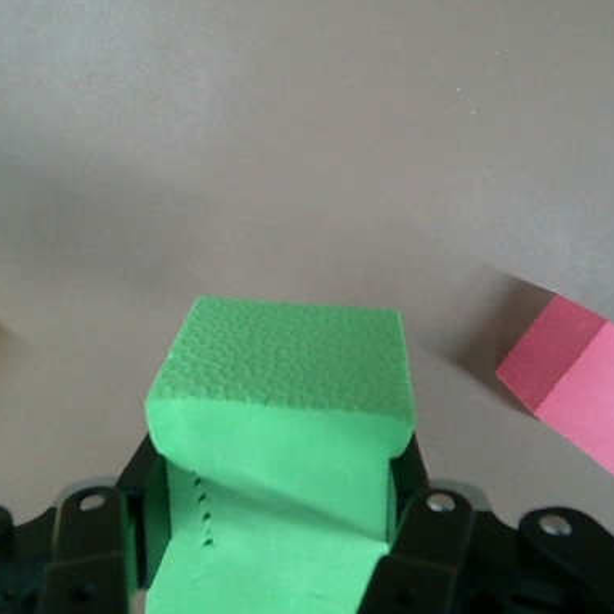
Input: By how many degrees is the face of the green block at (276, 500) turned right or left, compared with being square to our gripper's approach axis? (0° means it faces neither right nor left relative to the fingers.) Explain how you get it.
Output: Normal (right, down, forward): [-0.07, 0.39, -0.92]
Fingers: [0.02, -0.20, 0.98]
Result: Left by 3 degrees.
